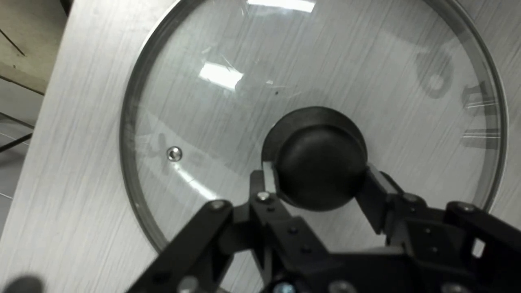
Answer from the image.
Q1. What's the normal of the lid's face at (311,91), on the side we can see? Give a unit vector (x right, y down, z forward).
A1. [-0.03, 0.17, -0.98]

